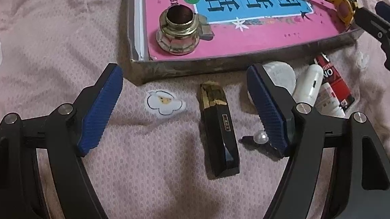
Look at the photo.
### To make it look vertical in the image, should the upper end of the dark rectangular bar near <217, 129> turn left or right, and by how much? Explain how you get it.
Ends: upper <209, 81>; lower <225, 177>
Result: Turn it 10° right.

